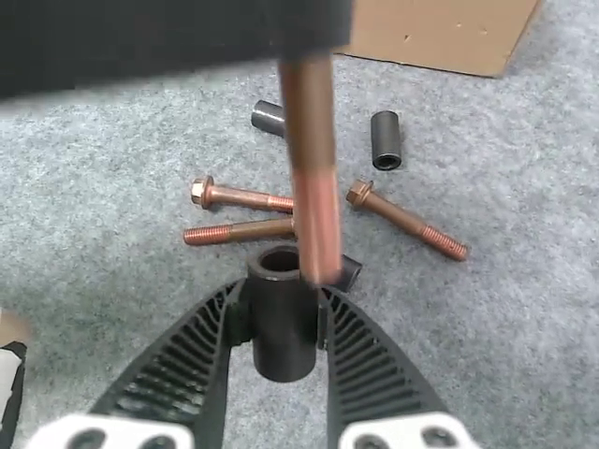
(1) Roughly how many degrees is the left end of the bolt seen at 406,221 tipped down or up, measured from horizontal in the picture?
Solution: up by 31°
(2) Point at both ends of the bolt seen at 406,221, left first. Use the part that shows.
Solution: 350,188 and 466,257
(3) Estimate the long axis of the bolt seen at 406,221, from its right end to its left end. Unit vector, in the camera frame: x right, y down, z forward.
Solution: x=-0.84, y=-0.52, z=0.17
